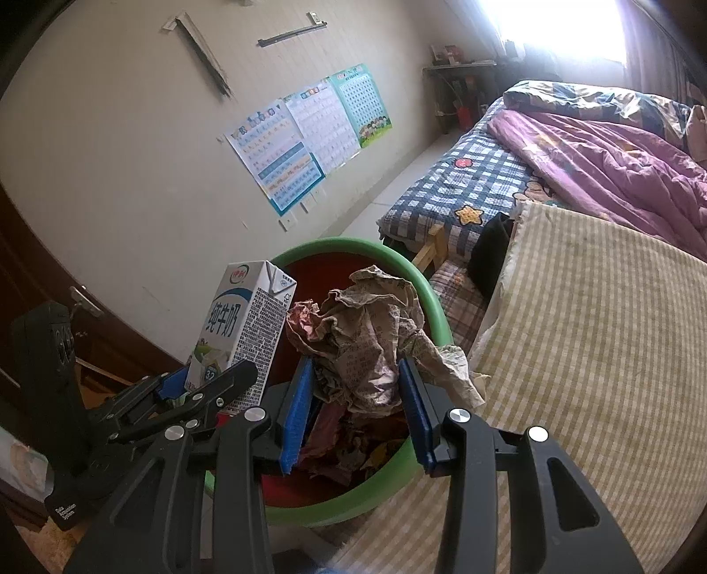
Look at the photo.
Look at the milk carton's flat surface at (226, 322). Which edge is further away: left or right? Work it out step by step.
Normal (right, down, forward): (-0.44, -0.43, -0.79)
Result: the left edge
